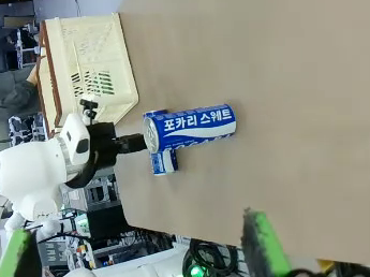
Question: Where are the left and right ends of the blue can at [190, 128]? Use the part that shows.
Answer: [143, 135] and [236, 121]

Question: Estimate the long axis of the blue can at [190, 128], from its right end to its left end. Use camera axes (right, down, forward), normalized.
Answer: x=-0.95, y=0.15, z=-0.29

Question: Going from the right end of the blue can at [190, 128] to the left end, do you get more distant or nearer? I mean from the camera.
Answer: Nearer

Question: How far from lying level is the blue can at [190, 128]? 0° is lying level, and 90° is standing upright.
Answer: 81°

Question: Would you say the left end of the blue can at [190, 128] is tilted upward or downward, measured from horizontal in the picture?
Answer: Downward

